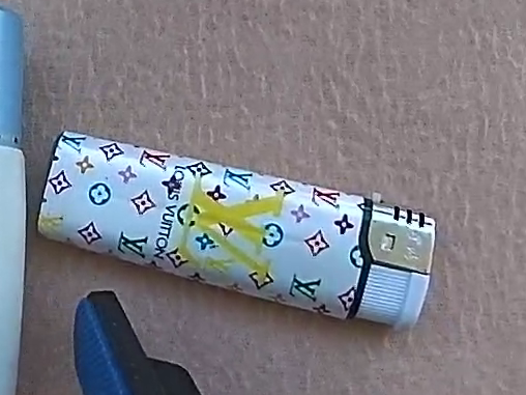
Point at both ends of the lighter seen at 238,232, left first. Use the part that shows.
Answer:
45,176 and 428,286
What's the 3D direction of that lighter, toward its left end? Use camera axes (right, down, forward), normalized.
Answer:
x=-0.97, y=-0.26, z=0.00
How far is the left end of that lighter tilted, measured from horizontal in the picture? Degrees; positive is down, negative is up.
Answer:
-16
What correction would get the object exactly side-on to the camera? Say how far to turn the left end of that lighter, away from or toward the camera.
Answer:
turn it 1° toward the camera
